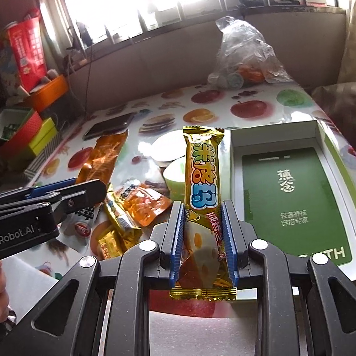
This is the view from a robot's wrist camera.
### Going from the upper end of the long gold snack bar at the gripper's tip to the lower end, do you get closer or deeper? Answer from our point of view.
Closer.

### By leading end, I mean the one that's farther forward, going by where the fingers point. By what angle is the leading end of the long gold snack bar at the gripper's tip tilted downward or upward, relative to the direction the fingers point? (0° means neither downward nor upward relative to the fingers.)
38° upward.

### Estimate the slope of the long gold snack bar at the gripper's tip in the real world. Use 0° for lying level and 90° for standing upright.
14°.

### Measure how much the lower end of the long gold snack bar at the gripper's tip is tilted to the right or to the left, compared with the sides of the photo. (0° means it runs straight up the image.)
1° to the right.

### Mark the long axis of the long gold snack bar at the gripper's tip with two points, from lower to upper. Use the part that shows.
(204, 300) and (201, 126)

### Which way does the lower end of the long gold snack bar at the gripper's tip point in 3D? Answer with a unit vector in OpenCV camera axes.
(-0.05, 0.86, -0.50)

